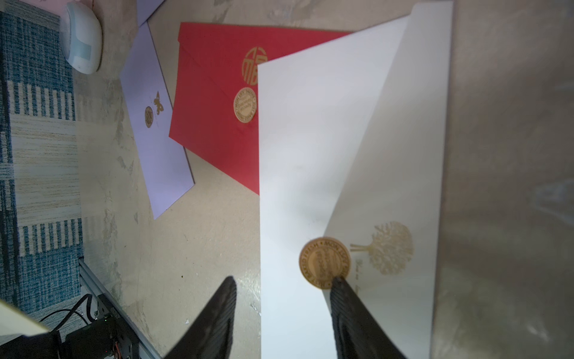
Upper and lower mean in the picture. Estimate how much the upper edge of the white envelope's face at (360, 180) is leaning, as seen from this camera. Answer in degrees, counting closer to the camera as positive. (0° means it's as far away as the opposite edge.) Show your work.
Normal (right, down, forward): [-0.56, 0.06, -0.83]
Result: 4
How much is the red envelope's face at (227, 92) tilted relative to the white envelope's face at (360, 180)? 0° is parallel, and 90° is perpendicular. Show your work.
Normal (right, down, forward): [-0.56, 0.06, -0.83]
Other normal: [-0.56, 0.06, -0.83]
Result: 0°.
